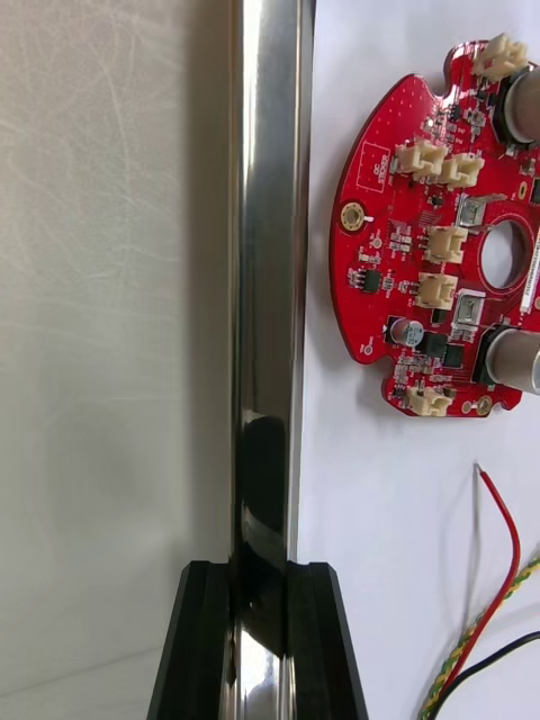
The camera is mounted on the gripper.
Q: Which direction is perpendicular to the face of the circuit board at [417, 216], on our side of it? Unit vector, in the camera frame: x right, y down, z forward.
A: [0.32, 0.20, -0.93]
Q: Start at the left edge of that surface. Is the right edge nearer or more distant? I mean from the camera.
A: more distant
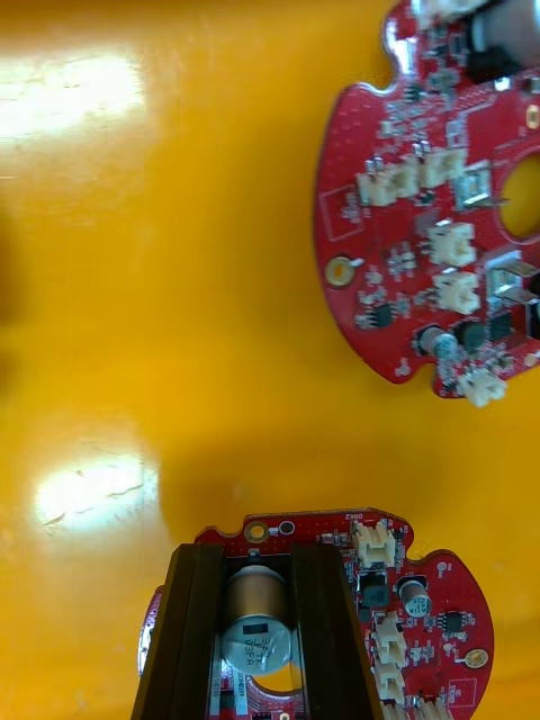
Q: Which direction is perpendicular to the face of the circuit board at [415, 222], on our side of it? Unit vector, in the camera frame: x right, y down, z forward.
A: [0.30, 0.36, -0.88]
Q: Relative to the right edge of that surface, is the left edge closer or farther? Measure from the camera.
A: closer
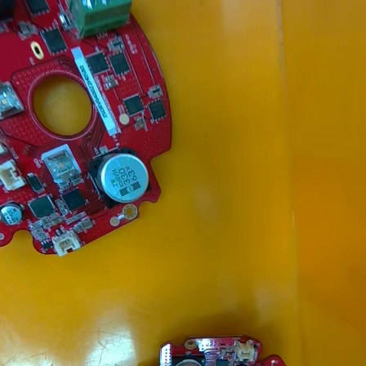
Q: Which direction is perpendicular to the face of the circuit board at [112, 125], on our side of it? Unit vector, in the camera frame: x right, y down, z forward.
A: [0.41, 0.09, -0.91]
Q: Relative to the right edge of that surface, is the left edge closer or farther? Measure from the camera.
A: closer
